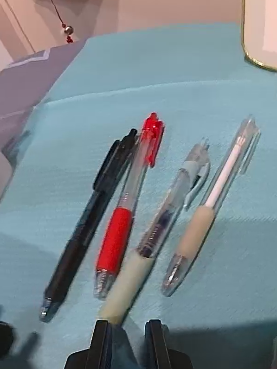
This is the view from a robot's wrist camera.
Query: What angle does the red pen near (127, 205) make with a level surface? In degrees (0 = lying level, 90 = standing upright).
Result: 1 deg.
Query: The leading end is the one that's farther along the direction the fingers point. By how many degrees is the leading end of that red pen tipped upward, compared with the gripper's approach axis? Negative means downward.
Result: 52
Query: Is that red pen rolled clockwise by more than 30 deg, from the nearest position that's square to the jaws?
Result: No.
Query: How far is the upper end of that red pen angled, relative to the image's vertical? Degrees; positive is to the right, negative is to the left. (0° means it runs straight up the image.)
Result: 19
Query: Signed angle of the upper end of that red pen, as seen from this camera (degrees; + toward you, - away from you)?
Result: -36
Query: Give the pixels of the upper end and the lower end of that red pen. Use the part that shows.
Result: (158, 114) and (96, 297)
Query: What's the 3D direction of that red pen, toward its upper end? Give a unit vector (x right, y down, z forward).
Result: (0.25, -0.76, 0.60)
